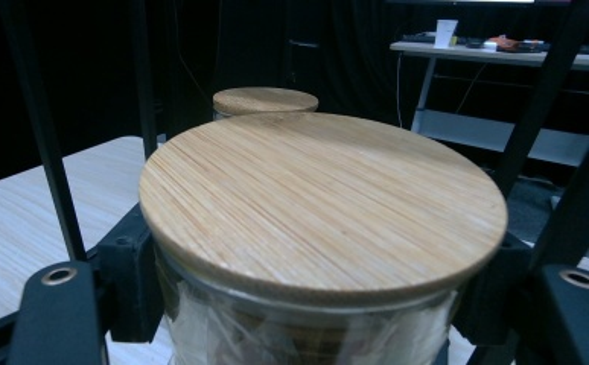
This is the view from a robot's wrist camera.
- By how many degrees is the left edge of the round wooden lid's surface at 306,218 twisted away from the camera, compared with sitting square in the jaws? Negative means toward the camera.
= -1
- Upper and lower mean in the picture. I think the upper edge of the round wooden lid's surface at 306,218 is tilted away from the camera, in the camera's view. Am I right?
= yes
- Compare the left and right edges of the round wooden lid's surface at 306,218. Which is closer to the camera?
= left
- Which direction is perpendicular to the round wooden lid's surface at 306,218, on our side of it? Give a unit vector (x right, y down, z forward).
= (0.08, -0.85, -0.52)
